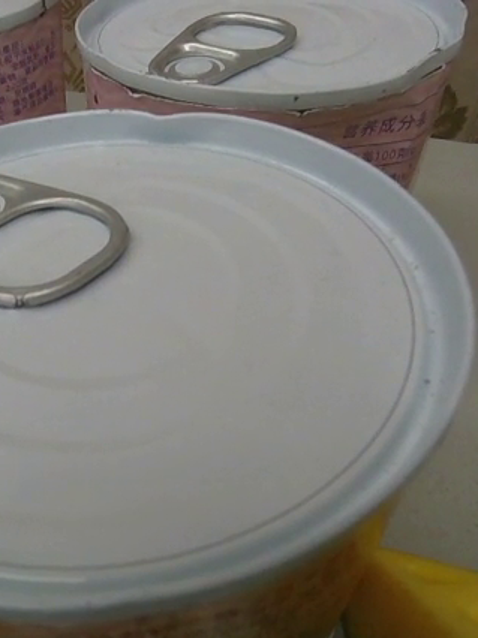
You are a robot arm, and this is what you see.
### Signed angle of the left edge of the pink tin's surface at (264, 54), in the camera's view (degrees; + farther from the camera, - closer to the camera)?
-5

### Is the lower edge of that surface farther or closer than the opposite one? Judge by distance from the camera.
Closer.

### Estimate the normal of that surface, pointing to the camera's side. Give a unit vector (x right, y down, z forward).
[0.05, -0.70, -0.71]

